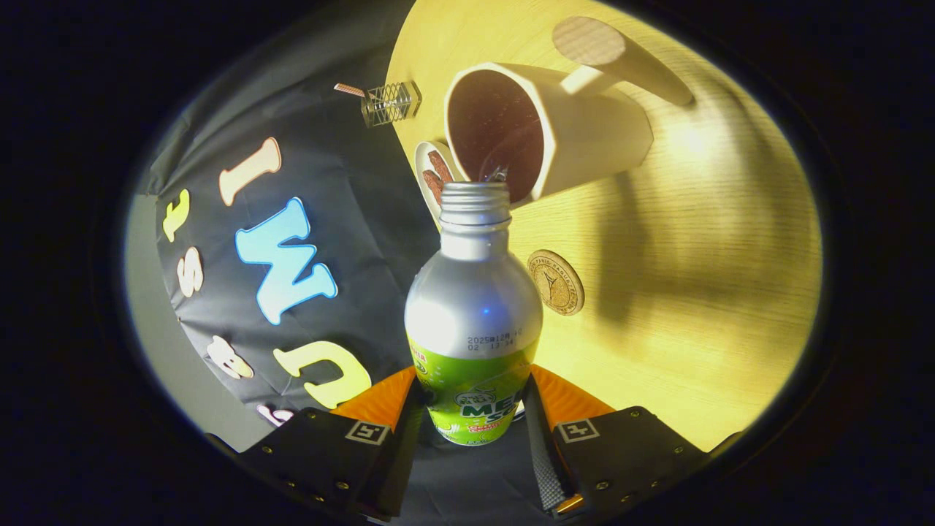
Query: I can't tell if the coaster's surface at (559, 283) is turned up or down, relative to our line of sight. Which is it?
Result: Down
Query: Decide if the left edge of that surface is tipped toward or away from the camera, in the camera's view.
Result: Away
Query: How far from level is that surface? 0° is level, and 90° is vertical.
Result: 3°
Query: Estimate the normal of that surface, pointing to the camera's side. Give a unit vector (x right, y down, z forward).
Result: [-0.84, 0.46, -0.29]
